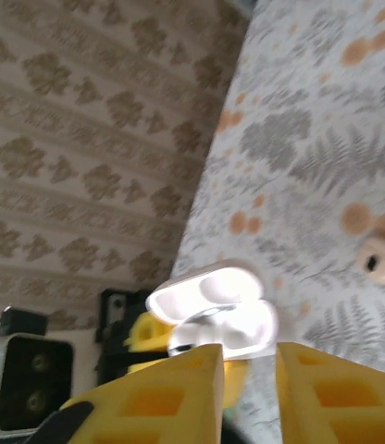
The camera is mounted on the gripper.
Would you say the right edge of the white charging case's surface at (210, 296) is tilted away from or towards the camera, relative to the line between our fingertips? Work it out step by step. Normal (right, down, forward): [-0.34, 0.50, -0.80]
Line between the fingertips: [0.99, -0.02, -0.14]
Result: towards
